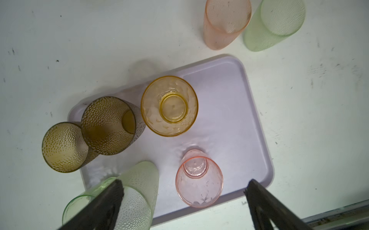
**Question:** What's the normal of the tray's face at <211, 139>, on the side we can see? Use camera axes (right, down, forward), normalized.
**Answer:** (0.01, 0.01, -1.00)

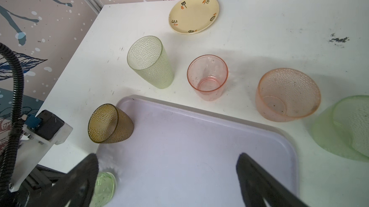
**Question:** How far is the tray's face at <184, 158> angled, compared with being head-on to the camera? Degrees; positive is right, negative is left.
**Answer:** -12

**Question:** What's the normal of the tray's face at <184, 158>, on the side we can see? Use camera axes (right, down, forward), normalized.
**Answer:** (-0.21, -0.30, -0.93)

